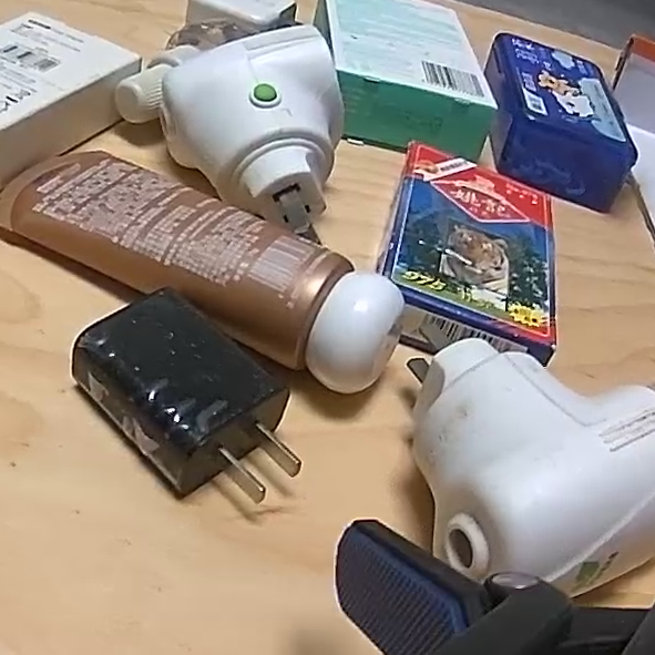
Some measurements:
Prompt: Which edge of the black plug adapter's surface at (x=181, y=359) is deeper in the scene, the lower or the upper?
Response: upper

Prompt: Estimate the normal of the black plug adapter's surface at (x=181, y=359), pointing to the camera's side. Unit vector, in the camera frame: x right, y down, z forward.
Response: (0.22, -0.68, -0.70)

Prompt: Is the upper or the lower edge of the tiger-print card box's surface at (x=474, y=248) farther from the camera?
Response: upper

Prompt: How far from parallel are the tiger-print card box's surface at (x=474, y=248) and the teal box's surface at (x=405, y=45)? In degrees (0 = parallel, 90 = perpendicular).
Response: 1°

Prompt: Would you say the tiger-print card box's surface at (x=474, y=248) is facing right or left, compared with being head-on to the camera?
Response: right

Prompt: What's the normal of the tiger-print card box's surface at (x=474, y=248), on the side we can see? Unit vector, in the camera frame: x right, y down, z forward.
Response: (0.25, -0.68, -0.69)

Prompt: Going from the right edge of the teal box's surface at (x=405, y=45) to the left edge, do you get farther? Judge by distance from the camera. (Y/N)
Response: N

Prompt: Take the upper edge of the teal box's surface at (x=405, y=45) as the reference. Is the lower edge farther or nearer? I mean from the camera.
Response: nearer

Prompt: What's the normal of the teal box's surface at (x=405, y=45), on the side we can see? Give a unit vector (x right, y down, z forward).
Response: (0.26, -0.68, -0.69)

